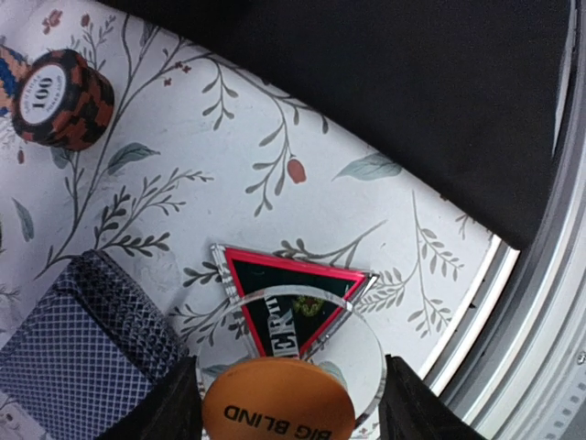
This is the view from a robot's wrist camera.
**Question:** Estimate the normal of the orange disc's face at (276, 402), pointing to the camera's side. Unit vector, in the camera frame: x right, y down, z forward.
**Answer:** (0.00, -0.02, -1.00)

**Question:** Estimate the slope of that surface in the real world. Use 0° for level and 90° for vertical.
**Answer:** 3 deg

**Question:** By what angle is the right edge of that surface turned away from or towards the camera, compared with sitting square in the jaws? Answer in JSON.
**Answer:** {"direction": "none", "degrees": 0}

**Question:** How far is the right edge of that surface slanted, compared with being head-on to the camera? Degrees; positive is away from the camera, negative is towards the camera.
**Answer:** -3

